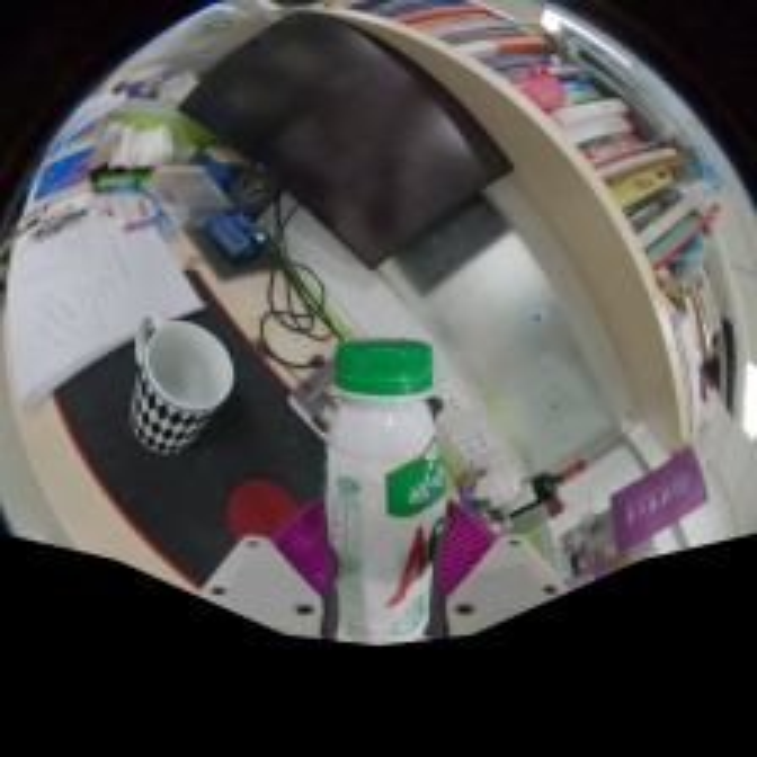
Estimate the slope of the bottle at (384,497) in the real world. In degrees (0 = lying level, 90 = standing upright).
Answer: 35 deg.
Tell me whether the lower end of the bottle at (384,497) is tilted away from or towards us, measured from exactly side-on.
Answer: Away.
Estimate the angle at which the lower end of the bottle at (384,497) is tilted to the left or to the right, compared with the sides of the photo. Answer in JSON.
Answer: {"direction": "left", "degrees": 1}
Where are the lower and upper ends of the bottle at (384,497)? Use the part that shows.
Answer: (380,643) and (387,342)
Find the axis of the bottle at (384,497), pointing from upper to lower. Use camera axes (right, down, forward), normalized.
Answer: (-0.01, 1.00, 0.07)
